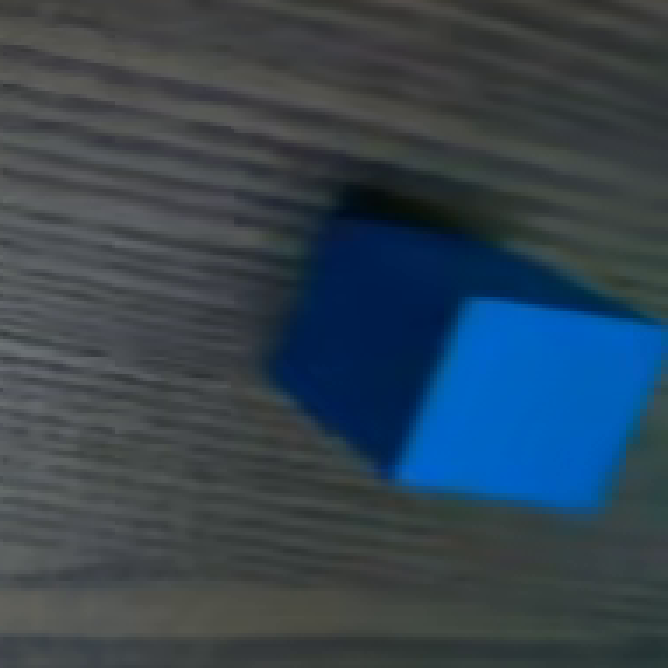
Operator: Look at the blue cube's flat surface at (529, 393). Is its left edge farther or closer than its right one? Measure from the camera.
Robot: Closer
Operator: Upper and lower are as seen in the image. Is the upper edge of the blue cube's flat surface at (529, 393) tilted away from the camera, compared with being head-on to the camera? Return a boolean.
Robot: False
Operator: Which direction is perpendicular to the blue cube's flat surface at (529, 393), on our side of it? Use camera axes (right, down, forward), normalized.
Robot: (0.52, 0.41, -0.75)
